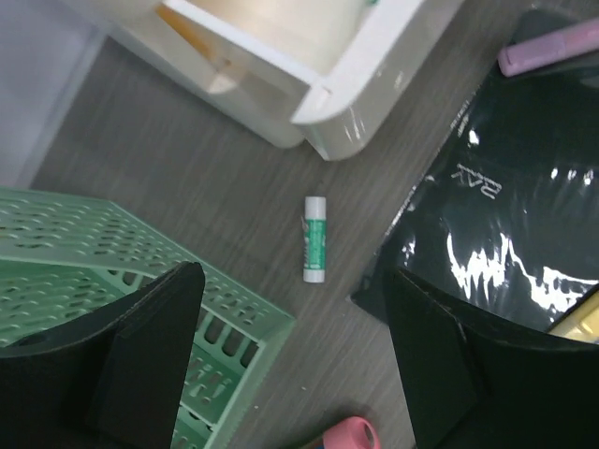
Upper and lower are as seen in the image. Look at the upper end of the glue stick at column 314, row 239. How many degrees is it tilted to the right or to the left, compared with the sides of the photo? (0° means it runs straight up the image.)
1° right.
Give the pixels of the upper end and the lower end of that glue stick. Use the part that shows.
column 315, row 196 and column 313, row 283
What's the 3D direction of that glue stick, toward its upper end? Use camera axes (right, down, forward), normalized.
[0.02, -1.00, 0.03]
